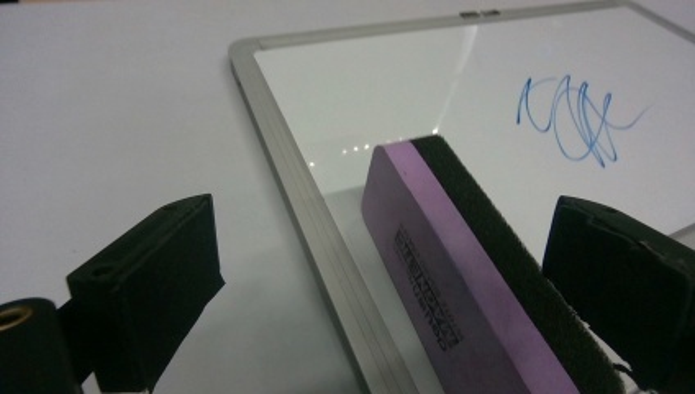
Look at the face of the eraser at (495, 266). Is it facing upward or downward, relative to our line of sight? up
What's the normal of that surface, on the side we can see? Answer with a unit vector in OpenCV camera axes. x=0.01, y=-0.59, z=-0.81
